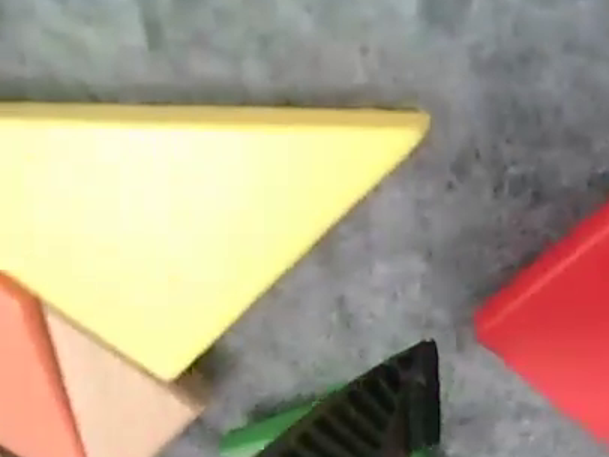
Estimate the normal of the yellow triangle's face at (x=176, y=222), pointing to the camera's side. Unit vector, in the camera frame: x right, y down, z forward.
(-0.24, 0.47, -0.85)
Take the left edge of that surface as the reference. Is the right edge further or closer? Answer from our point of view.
closer
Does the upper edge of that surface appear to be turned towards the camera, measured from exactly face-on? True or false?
true
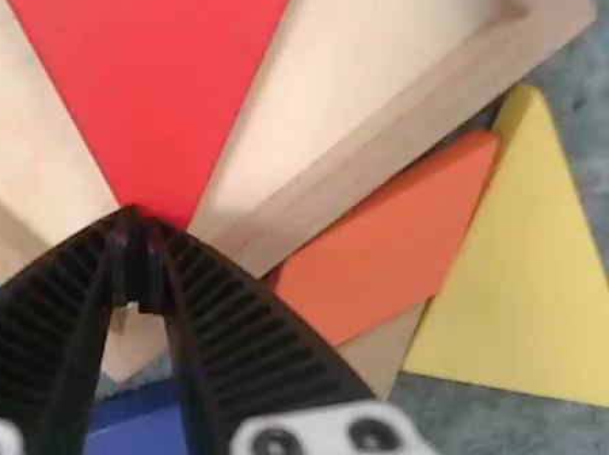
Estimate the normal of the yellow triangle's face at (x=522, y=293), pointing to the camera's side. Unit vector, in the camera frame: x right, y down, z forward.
(0.30, 0.50, -0.81)
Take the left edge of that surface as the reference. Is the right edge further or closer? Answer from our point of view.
further
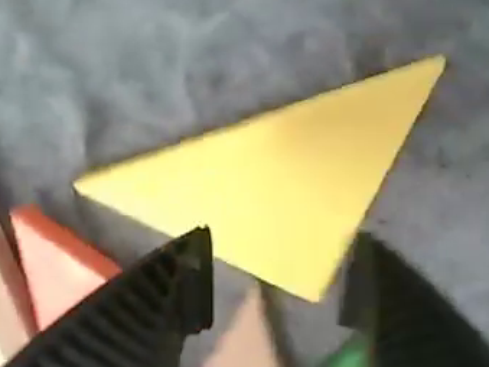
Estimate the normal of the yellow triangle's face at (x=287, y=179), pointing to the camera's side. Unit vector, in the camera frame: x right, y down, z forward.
(-0.06, 0.23, -0.97)
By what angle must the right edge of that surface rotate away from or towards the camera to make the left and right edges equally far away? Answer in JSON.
{"turn": "none", "degrees": 0}
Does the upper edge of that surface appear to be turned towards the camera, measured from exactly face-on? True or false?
true
